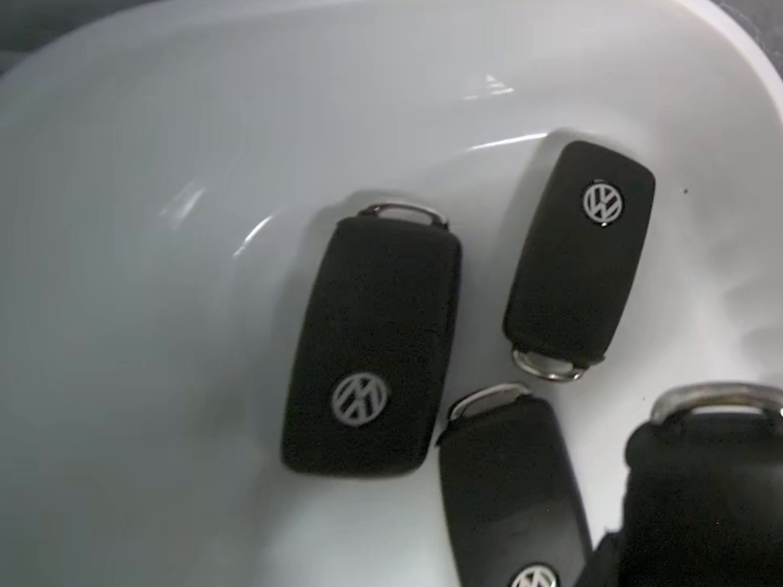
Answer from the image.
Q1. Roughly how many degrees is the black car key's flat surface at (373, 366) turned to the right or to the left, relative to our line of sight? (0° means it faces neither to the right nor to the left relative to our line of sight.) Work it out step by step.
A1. Normal (right, down, forward): [-0.13, -0.14, -0.98]
Result: 9° left

